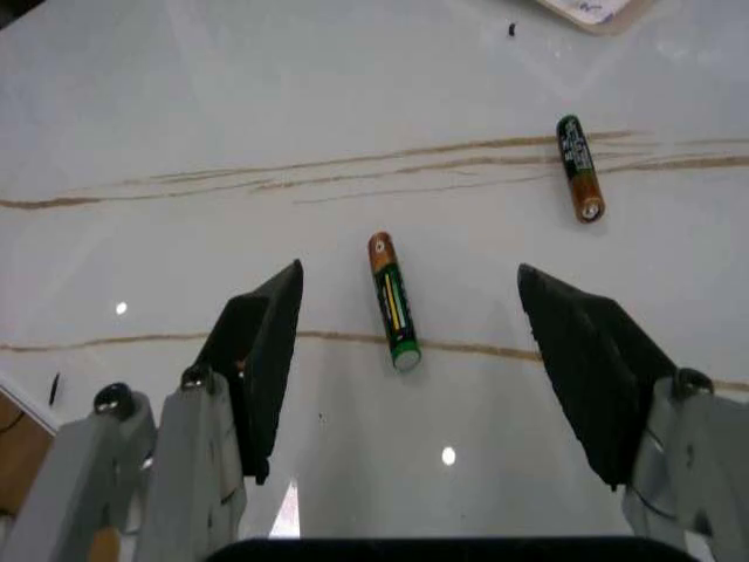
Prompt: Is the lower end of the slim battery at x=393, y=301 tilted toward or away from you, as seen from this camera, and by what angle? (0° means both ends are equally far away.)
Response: 37° toward me

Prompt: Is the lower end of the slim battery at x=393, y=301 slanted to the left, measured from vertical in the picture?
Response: No

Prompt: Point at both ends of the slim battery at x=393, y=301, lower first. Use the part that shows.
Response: x=409, y=369 and x=376, y=233

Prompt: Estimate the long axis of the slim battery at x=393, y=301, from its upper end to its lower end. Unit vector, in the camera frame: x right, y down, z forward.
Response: [0.22, 0.75, -0.63]

